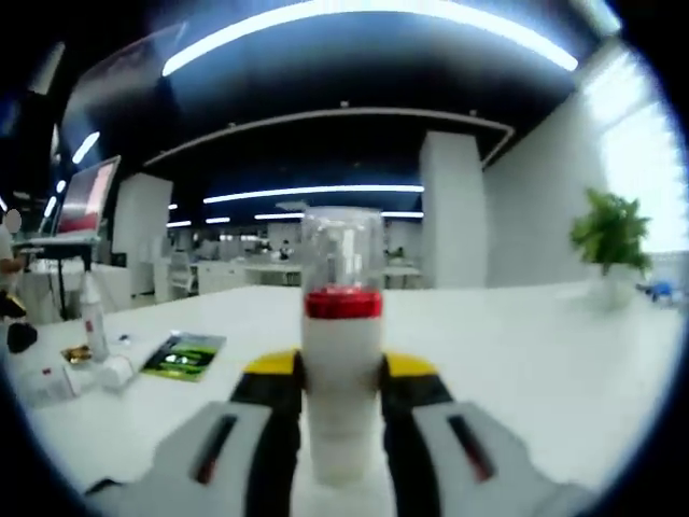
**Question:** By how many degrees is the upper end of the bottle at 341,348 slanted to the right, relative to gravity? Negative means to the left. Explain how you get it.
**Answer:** Ends: upper 340,208; lower 341,485
Axis, lower to upper (right, down, forward): x=0.00, y=-1.00, z=0.08
Up: x=0.02, y=-1.00, z=-0.02
Result: -1

